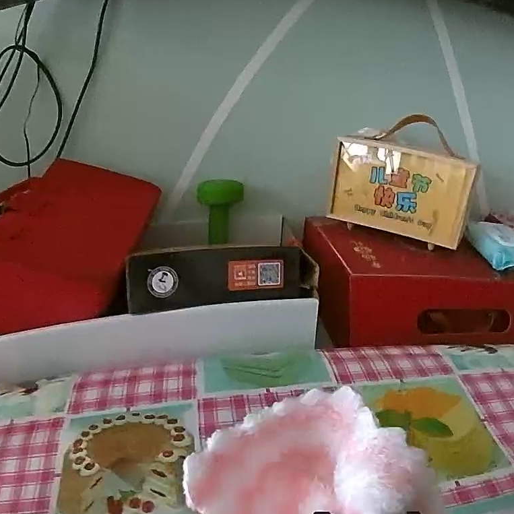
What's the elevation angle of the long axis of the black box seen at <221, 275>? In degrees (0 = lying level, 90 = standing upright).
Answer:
4°
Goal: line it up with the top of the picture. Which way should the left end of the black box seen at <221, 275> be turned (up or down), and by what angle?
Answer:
turn it 4° up
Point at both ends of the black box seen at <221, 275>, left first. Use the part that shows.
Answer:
<126, 284> and <317, 271>
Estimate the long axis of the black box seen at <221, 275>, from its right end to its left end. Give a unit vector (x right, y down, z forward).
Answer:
x=-0.98, y=0.02, z=-0.21
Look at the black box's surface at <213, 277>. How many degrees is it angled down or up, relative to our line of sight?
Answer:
5° down
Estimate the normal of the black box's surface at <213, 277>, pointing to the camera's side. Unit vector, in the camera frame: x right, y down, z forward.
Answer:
x=0.21, y=0.04, z=-0.98
